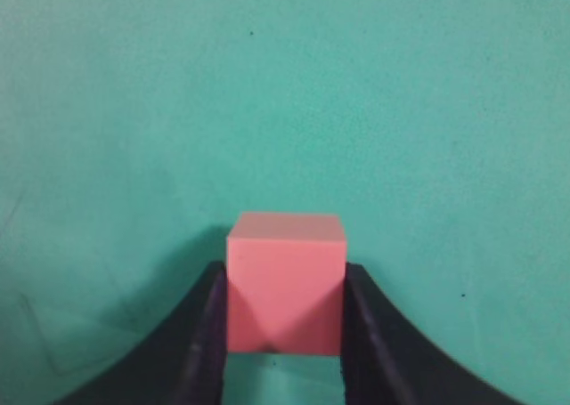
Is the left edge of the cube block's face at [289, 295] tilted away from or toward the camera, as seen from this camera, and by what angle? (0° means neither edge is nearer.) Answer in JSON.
{"direction": "none", "degrees": 0}

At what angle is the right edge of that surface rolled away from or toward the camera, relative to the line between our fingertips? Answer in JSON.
{"direction": "toward", "degrees": 2}

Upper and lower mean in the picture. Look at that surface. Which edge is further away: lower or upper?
lower

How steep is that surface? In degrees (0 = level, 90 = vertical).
8°

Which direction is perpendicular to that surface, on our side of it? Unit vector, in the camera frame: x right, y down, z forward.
x=-0.02, y=0.09, z=-1.00

